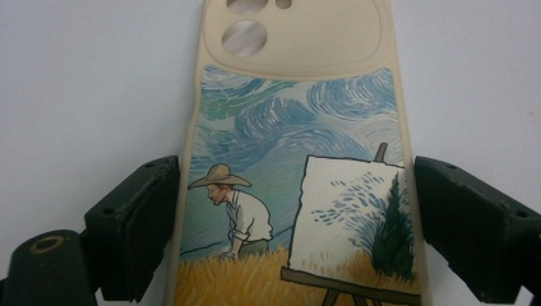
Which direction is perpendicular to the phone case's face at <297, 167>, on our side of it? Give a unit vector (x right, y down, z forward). [-0.02, -0.34, -0.94]
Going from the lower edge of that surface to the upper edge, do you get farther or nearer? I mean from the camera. Farther
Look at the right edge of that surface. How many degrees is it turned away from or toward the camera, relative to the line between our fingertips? Toward by 1°
